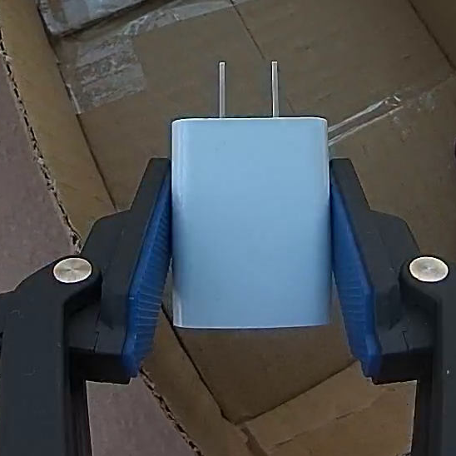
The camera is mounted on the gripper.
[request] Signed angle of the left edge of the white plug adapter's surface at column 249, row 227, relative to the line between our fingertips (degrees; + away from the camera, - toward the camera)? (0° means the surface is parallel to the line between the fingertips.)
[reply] 0
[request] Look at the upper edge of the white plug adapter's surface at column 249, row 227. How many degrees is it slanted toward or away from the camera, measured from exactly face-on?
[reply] 3 deg toward the camera
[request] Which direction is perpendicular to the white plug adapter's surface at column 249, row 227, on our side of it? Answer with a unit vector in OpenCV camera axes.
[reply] [-0.03, 0.06, -1.00]
